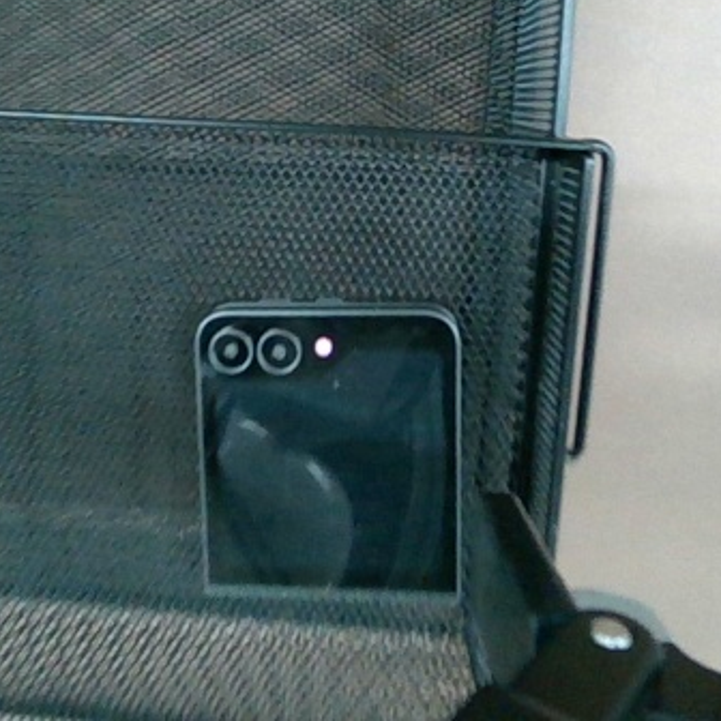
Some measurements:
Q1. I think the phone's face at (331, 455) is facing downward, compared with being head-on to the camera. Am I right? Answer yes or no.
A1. Yes

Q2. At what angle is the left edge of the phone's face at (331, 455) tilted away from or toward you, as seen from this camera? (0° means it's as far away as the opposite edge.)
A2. 2° away

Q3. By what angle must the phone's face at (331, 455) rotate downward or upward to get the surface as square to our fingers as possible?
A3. Turn it 1° down

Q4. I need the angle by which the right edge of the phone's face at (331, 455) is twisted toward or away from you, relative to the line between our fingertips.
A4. 5° toward

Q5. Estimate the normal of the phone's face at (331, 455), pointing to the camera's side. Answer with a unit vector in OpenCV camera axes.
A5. x=0.01, y=0.28, z=-0.96

